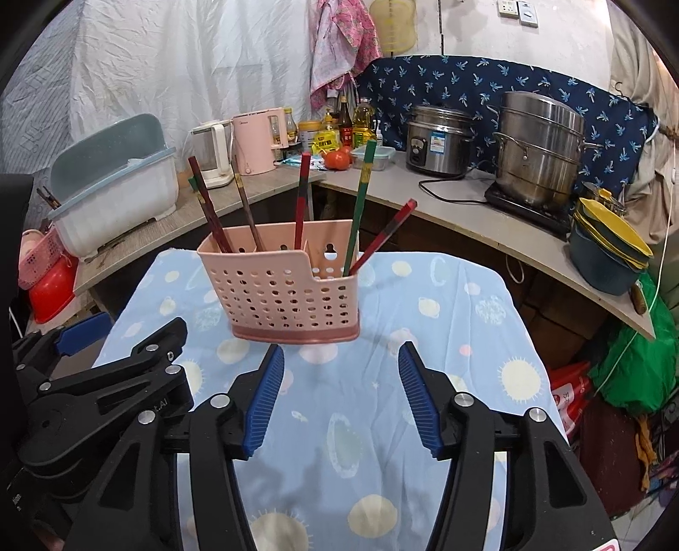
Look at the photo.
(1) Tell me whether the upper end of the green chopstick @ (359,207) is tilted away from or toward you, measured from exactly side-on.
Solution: toward
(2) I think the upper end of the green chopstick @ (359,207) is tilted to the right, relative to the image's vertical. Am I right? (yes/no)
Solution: yes
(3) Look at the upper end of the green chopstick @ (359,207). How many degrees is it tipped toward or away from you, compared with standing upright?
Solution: toward by 1°
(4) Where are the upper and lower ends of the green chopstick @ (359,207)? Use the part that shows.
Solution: (372,139) and (345,276)
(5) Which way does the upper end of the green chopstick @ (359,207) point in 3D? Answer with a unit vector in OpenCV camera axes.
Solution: (0.14, -0.75, -0.65)
